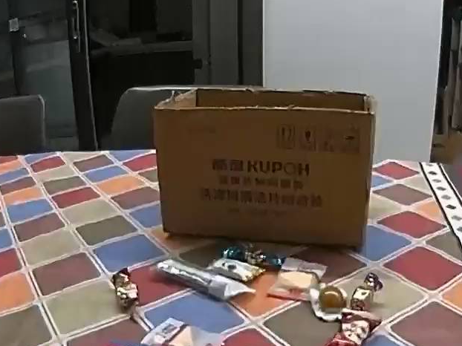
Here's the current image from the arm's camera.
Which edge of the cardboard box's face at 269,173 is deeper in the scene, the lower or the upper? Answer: Lower
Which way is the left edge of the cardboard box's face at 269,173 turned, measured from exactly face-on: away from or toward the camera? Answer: Away
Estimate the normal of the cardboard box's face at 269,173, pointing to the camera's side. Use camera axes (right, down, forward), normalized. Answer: x=-0.26, y=0.33, z=-0.91
